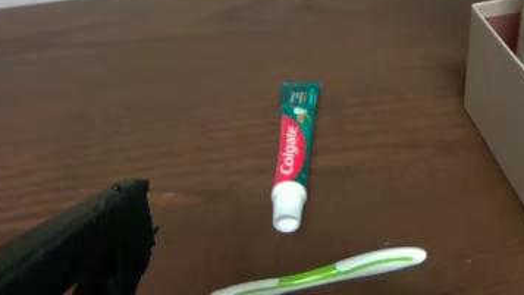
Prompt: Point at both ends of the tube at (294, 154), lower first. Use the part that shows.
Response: (285, 232) and (301, 81)

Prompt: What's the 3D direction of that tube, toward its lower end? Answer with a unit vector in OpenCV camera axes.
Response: x=-0.11, y=0.66, z=-0.74

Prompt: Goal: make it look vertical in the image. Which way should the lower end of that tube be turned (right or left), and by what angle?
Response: turn it right by 6°

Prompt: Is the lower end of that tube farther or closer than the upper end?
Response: closer

